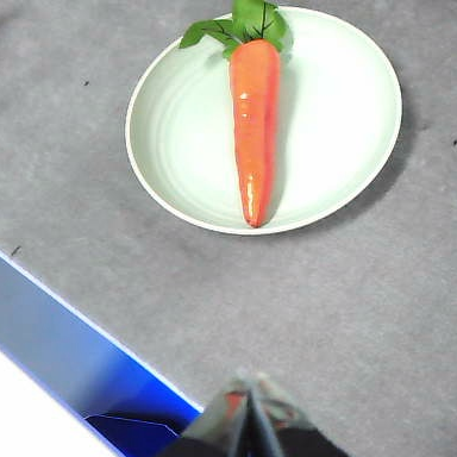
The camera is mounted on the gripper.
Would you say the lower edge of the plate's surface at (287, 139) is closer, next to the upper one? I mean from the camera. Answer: yes
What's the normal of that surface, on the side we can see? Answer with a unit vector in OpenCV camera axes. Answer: x=-0.20, y=-0.47, z=-0.86
